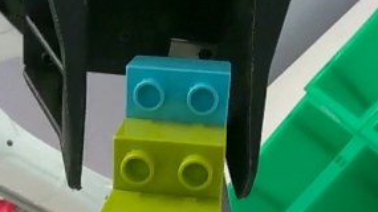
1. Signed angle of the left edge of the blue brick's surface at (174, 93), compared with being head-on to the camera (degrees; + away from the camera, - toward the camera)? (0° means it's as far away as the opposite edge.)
3
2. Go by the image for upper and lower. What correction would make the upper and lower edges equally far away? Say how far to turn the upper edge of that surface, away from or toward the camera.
Turn it away from the camera by 6 degrees
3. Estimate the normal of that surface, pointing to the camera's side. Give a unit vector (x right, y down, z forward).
(-0.02, 0.13, -0.99)
